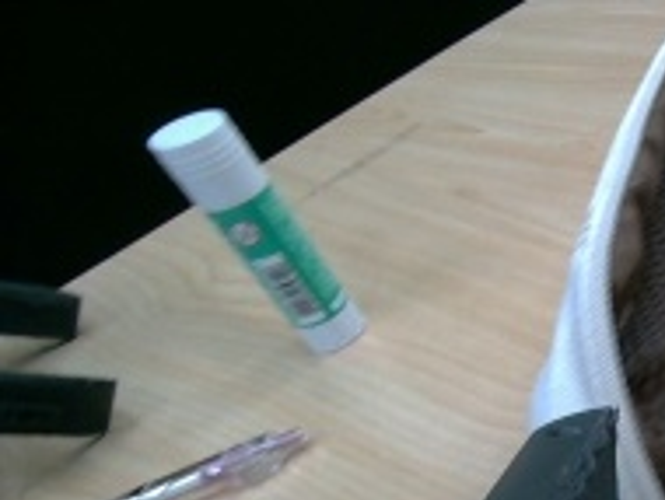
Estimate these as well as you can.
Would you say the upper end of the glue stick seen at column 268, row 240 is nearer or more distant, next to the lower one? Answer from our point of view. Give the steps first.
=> Ends: upper column 180, row 118; lower column 345, row 346
Axis, lower to upper (right, down, forward): (-0.45, -0.78, -0.43)
Result: nearer
